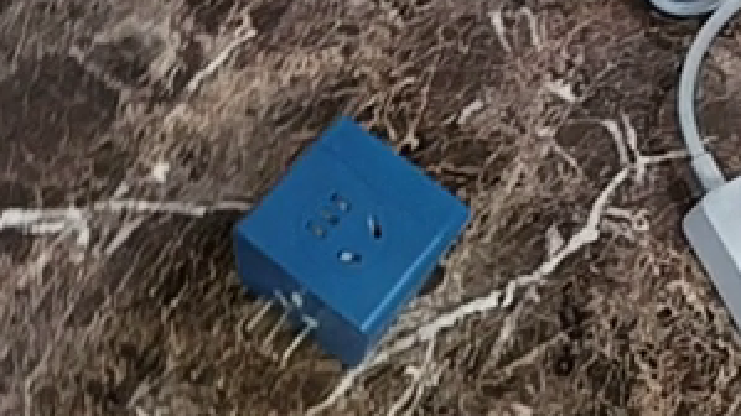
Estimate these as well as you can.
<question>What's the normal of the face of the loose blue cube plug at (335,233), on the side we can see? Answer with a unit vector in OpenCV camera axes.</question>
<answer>x=0.09, y=-0.38, z=-0.92</answer>
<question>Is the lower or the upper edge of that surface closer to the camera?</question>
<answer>The lower edge.</answer>
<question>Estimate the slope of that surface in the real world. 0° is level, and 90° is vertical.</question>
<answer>1°.</answer>
